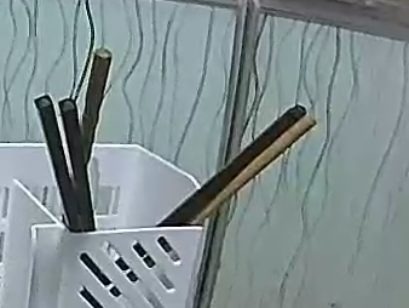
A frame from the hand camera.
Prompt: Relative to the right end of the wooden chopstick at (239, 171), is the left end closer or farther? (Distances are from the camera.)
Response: farther

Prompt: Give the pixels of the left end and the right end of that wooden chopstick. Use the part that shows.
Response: (168, 232) and (308, 110)

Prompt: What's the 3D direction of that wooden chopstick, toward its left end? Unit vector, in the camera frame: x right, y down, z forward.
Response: x=-0.70, y=0.62, z=0.35

